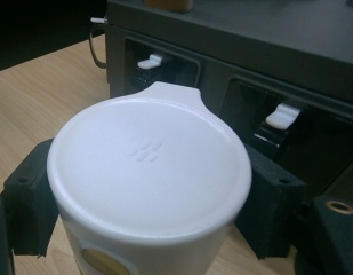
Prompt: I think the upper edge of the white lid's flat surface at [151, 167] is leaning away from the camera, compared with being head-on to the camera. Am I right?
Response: Yes

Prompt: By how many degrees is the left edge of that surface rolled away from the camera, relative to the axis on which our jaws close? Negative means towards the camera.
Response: 0

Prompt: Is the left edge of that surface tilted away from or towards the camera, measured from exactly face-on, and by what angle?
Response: 7° towards

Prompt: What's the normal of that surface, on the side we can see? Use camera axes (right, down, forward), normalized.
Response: x=0.16, y=-0.70, z=-0.70

